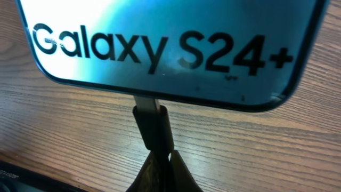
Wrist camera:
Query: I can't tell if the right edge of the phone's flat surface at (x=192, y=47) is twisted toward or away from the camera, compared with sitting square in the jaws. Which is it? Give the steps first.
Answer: Normal (right, down, forward): [-0.19, 0.36, -0.91]
Line between the fingertips: [1.00, 0.01, 0.00]
Result: toward the camera
